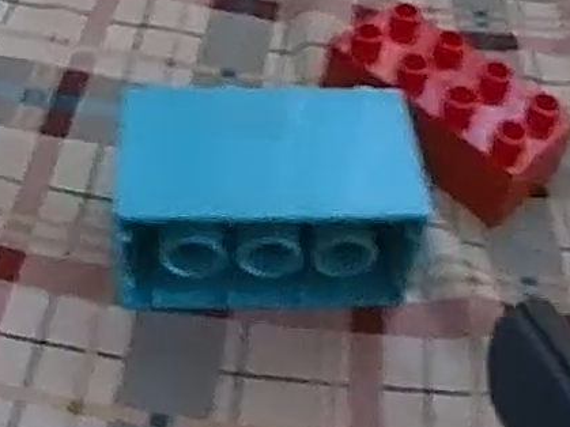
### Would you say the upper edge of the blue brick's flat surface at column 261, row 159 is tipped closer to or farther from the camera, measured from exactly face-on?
Farther from the camera.

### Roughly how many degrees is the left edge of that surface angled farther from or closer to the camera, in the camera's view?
Closer to the camera by 6°.

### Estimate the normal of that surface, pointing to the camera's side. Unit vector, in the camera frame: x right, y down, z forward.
(0.10, -0.64, -0.76)

